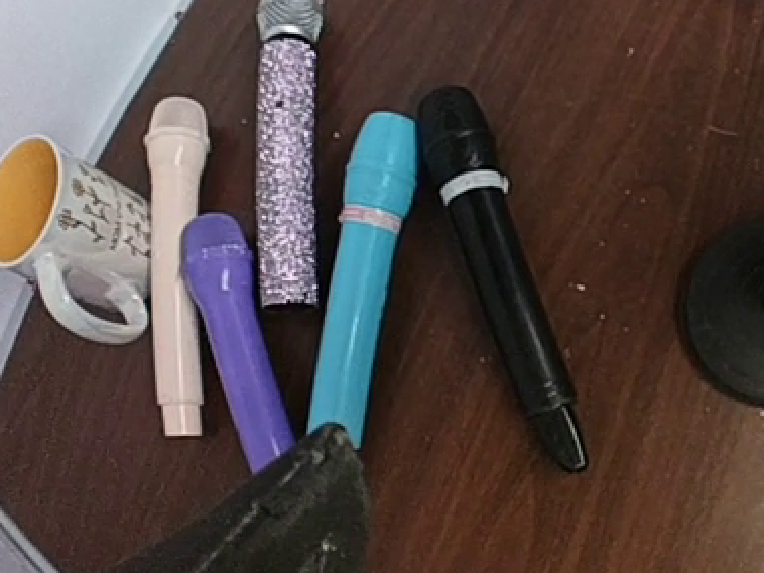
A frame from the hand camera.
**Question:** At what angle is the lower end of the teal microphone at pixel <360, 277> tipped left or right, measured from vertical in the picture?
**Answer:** left by 10 degrees

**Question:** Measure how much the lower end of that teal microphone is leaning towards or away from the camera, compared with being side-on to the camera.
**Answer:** towards by 5 degrees

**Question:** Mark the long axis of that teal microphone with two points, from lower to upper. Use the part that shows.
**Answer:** <335, 443> and <394, 114>

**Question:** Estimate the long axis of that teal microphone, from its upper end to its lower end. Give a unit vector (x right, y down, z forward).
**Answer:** x=-0.18, y=0.98, z=-0.08

